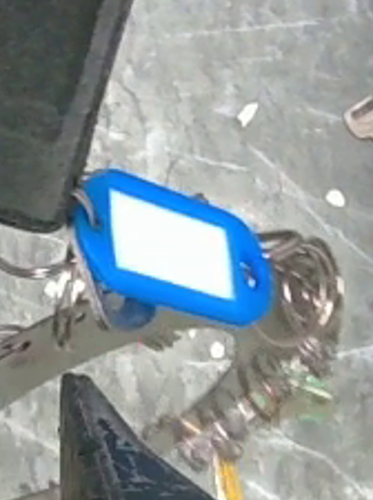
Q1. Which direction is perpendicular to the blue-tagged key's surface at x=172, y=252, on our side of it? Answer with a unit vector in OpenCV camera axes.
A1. (0.61, -0.39, -0.68)

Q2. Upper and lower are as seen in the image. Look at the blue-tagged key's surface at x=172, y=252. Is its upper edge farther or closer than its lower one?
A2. Farther

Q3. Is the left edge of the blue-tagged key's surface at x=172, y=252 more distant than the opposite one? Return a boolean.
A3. False

